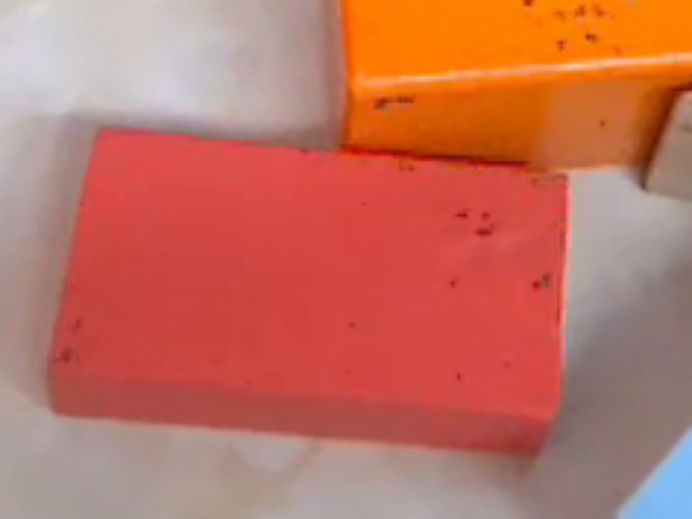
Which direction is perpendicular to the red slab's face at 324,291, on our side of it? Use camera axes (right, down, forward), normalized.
(0.03, -0.31, -0.95)
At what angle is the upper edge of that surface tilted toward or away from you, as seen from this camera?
17 degrees away from me
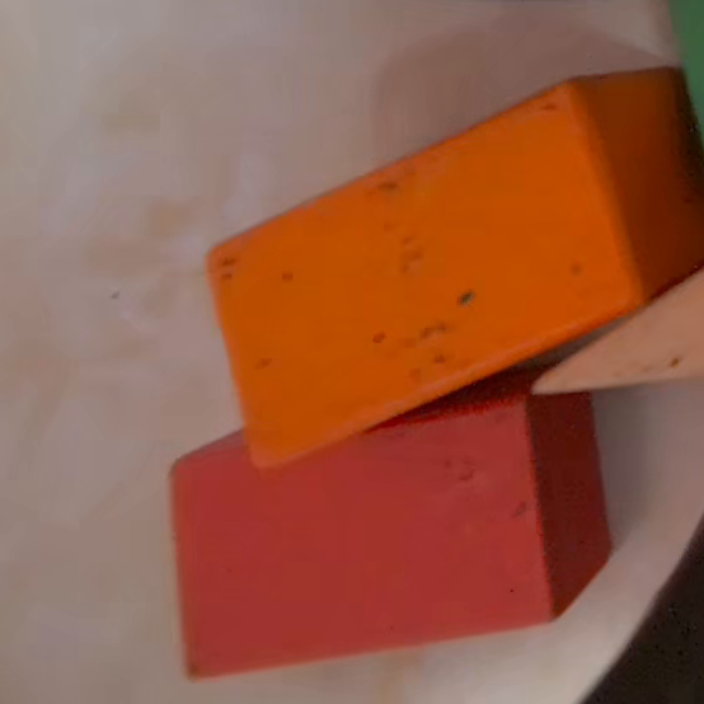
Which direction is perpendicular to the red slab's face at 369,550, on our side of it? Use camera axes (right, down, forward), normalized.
(-0.66, 0.30, -0.69)
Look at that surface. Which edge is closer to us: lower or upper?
the upper edge
